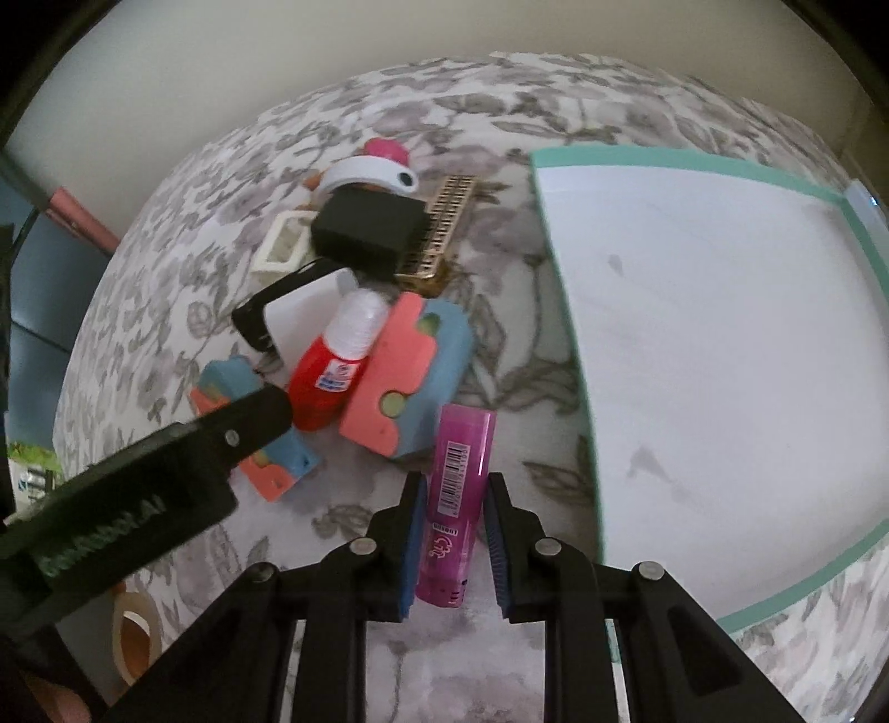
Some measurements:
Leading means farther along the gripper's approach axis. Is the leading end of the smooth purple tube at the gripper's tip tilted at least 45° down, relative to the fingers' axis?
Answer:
no
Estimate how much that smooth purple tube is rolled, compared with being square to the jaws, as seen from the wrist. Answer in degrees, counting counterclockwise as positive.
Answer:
-8
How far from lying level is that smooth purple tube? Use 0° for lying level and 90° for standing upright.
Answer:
9°
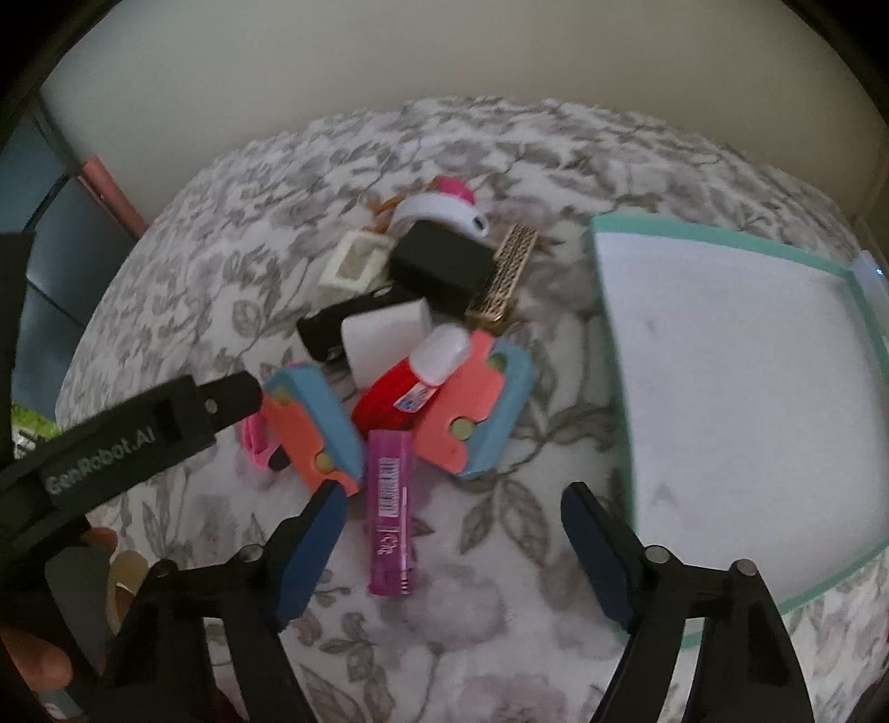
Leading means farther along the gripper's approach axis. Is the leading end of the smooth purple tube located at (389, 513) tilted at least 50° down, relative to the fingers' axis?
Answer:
no
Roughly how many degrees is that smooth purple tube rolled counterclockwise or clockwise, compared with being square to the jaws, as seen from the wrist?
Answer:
counterclockwise by 1°
